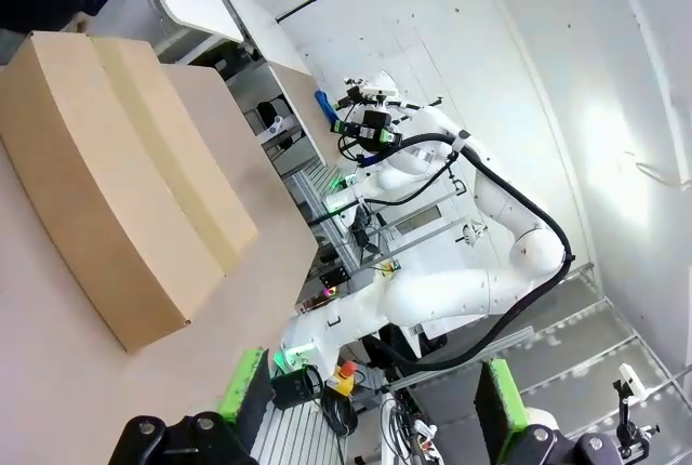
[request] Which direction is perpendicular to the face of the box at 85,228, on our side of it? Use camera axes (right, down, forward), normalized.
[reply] x=-0.07, y=0.32, z=-0.95
